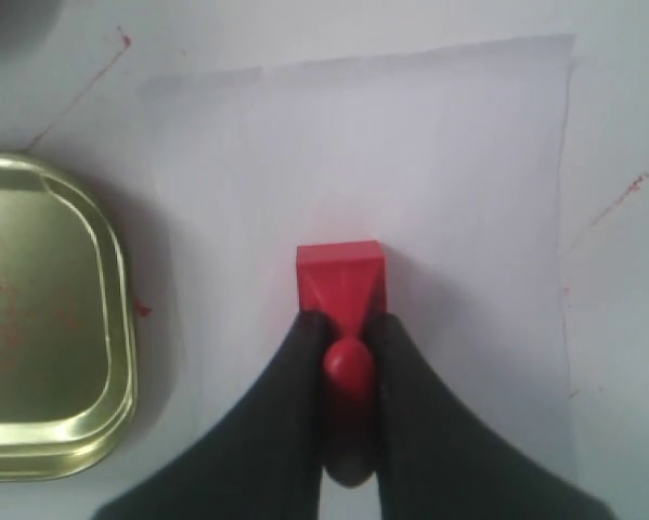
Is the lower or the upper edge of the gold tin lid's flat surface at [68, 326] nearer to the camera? Upper
